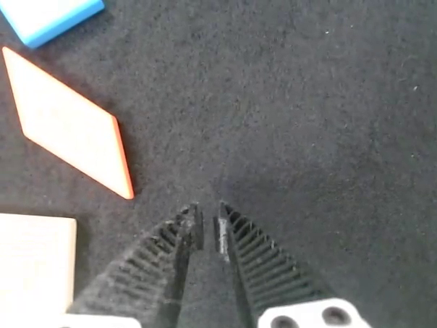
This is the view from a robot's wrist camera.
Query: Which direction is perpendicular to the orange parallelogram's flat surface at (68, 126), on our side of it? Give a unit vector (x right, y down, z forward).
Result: (0.07, 0.06, -1.00)
